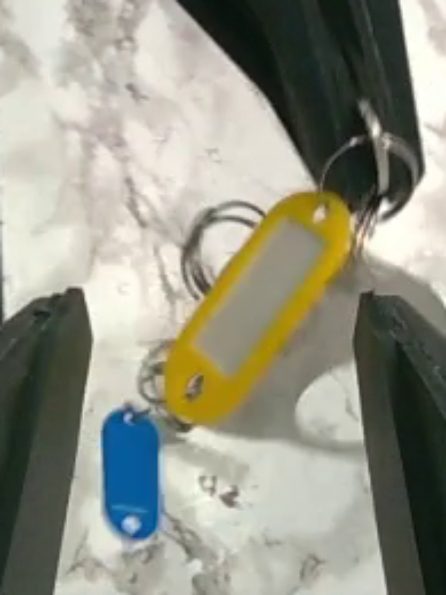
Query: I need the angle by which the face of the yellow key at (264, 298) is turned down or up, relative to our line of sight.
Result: Up by 24 deg.
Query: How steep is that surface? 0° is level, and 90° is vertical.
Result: 43 deg.
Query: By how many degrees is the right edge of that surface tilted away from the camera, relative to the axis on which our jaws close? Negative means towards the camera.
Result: -32
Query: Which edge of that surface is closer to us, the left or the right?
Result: The right edge.
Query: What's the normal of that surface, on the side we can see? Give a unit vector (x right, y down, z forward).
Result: x=-0.57, y=-0.35, z=-0.75
